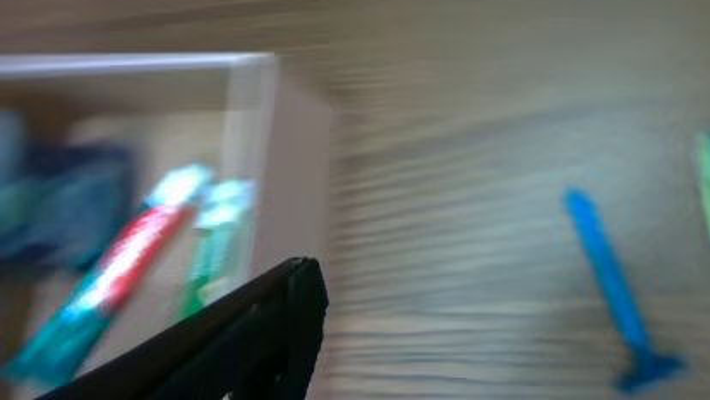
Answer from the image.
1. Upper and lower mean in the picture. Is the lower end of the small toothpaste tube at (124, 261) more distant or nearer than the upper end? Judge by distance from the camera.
more distant
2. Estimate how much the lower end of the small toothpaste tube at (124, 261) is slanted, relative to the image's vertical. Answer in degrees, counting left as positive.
37
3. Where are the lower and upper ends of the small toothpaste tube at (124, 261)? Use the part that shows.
(32, 384) and (196, 163)
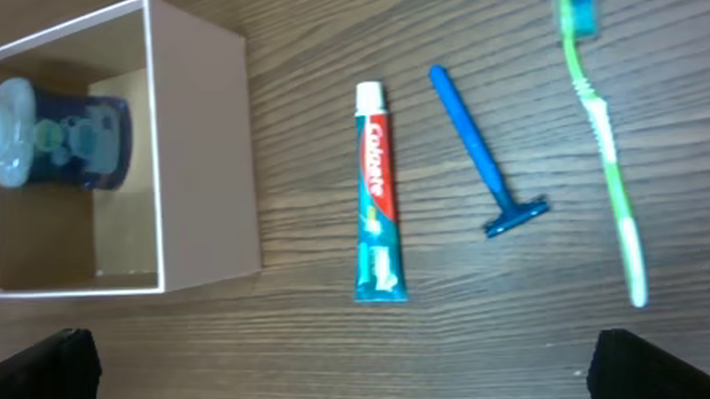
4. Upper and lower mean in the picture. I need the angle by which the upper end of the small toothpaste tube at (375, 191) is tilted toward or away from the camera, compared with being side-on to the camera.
1° toward
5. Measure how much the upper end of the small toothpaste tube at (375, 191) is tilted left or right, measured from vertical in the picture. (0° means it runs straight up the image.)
3° left
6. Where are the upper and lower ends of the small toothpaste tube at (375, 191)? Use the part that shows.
(369, 82) and (382, 303)
